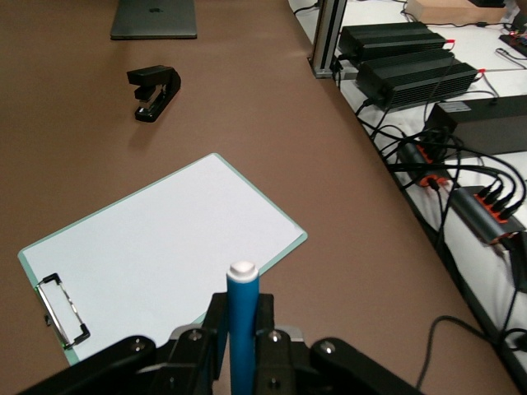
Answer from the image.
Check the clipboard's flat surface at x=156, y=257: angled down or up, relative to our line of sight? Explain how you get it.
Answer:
Normal (right, down, forward): x=0.07, y=-0.65, z=-0.76
Result: Up
